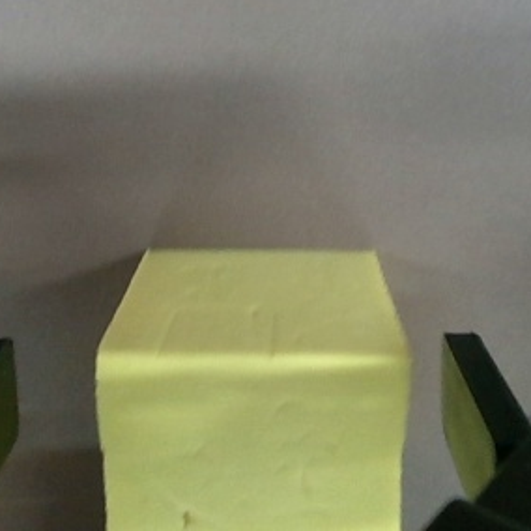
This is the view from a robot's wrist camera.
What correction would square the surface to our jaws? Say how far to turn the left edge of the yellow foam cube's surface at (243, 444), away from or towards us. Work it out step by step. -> Normal (right, down, forward): [-0.01, 0.38, -0.93]
Line between the fingertips: [1.00, -0.01, -0.01]
Result: 0 degrees.
